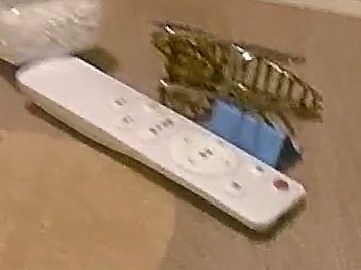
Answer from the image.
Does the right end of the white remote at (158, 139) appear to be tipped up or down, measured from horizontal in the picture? down
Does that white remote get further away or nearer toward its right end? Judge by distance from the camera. nearer
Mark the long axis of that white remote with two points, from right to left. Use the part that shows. (292, 216) and (21, 64)
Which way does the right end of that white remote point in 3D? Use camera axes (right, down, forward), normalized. x=0.79, y=0.44, z=-0.43
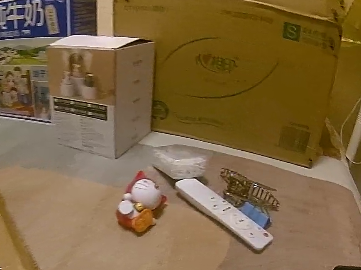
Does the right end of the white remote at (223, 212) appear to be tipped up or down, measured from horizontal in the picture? down
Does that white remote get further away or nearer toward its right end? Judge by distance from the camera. nearer
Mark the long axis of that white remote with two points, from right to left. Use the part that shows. (267, 246) and (178, 179)
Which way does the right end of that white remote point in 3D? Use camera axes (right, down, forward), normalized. x=0.71, y=0.41, z=-0.58
